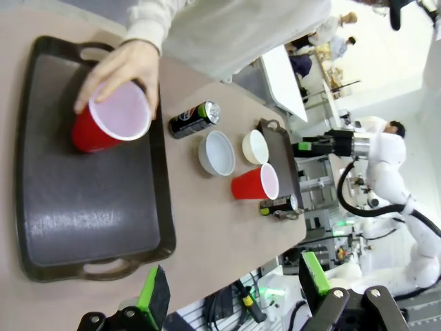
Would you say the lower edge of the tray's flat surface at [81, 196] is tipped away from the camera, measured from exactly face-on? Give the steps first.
Normal (right, down, forward): x=0.80, y=-0.22, z=-0.56
Result: No
